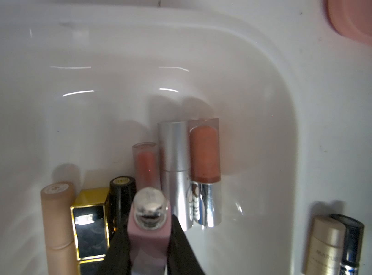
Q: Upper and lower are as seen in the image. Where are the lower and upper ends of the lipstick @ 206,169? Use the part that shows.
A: 207,226 and 204,119
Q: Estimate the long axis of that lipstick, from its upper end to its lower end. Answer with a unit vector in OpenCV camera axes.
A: [0.04, 0.99, 0.12]
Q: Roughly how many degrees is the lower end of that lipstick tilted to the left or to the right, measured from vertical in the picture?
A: 2 degrees right
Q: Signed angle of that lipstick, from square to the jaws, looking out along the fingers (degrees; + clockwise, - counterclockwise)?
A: -4
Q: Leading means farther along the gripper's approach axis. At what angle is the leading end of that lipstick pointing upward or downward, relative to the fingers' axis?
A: 68 degrees up
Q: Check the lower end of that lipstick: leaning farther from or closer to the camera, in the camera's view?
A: Farther
